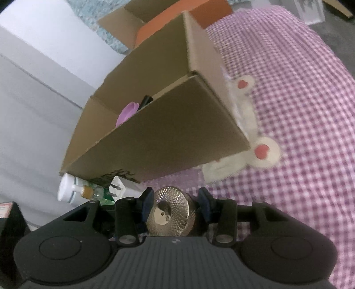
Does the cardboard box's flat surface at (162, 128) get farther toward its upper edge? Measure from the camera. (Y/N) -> N
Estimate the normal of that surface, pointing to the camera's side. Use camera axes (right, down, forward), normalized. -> [0.00, 0.85, -0.53]
